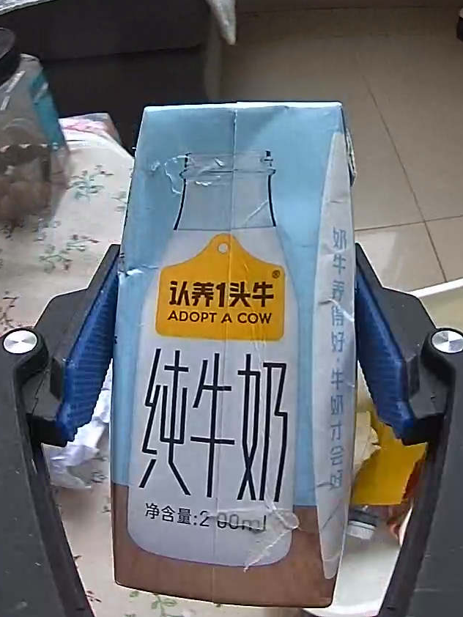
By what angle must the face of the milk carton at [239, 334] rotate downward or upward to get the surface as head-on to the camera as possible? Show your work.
Normal (right, down, forward): (-0.13, -0.14, -0.98)
Result: turn it down by 5°
